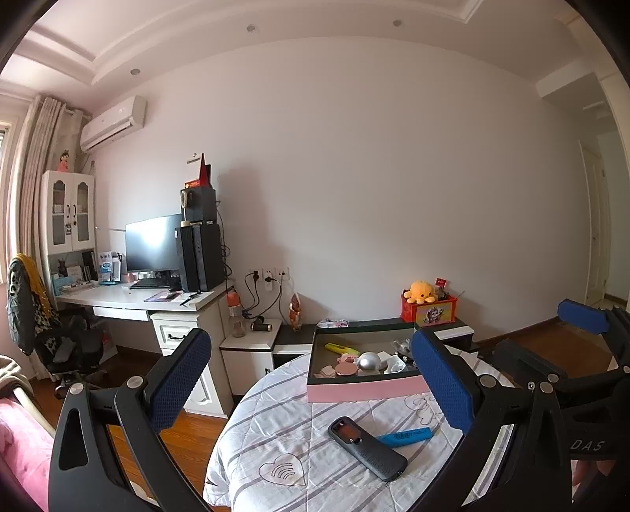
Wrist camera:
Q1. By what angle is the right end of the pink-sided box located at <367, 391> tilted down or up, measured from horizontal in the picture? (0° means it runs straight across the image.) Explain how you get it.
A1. Ends: right <428, 383>; left <306, 394>
Result: Up by 5°

